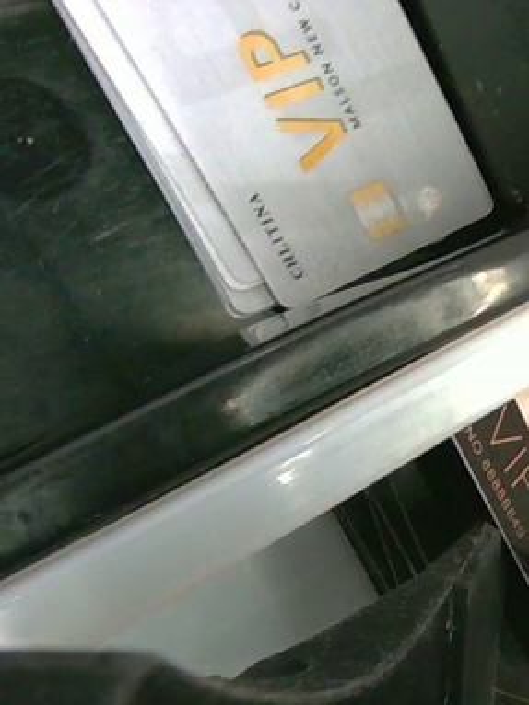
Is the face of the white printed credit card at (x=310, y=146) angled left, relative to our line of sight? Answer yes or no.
no
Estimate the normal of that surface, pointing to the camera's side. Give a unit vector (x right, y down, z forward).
(0.09, 0.01, -1.00)
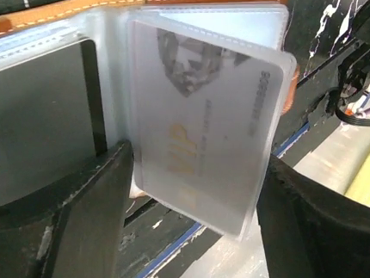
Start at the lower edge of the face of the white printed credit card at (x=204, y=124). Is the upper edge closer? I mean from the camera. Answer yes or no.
yes
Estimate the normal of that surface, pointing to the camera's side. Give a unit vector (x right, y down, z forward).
(-0.46, 0.59, -0.67)
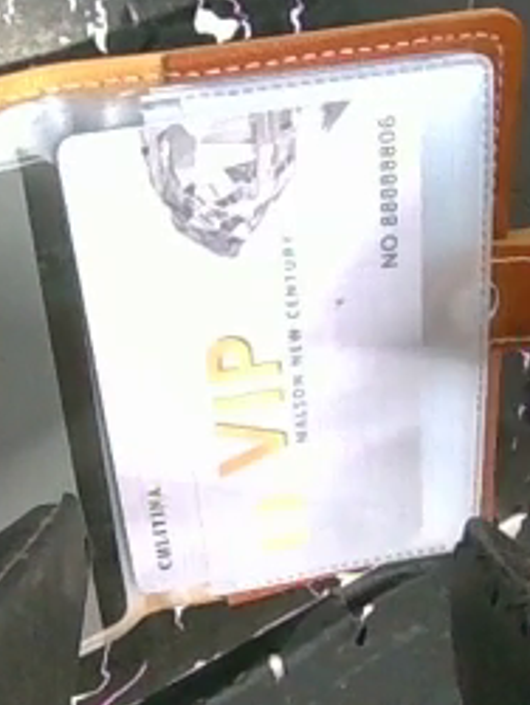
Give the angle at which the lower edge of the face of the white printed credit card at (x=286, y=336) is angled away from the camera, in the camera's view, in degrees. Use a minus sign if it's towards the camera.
24
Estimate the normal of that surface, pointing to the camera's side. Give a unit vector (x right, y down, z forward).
(0.13, 0.41, -0.90)
